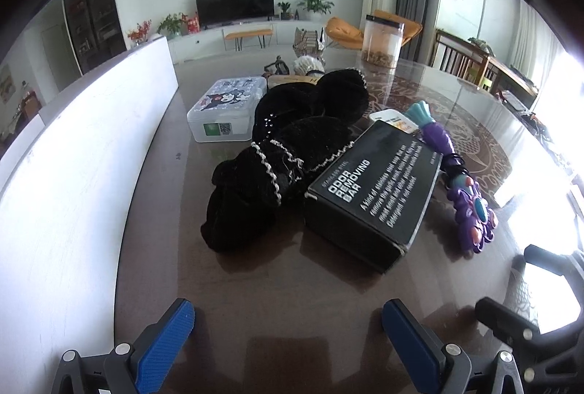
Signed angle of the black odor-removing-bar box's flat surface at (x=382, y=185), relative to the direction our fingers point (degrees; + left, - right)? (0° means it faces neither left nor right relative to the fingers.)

1

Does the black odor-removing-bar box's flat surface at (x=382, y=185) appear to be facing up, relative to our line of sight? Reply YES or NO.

YES

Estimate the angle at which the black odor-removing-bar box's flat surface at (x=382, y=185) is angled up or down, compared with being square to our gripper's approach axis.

45 deg up.

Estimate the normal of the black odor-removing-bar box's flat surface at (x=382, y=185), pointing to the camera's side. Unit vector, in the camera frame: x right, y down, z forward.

(0.02, -0.64, -0.77)

